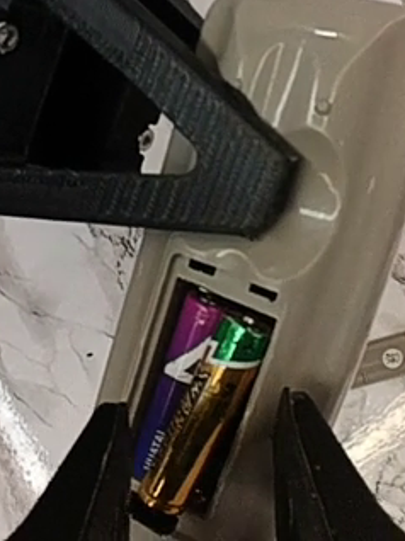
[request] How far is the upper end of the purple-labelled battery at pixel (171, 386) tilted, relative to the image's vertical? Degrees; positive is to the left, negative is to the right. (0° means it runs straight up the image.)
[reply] -22
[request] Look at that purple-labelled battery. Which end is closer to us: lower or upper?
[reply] upper
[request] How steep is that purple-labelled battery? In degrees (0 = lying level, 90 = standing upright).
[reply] 28°
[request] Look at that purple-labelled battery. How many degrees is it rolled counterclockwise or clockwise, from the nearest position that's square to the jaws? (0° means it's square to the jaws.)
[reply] 22° CW
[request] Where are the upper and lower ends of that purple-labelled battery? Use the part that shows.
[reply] (208, 294) and (133, 477)
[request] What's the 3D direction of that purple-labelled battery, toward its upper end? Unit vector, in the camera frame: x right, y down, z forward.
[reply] [0.34, -0.91, -0.23]
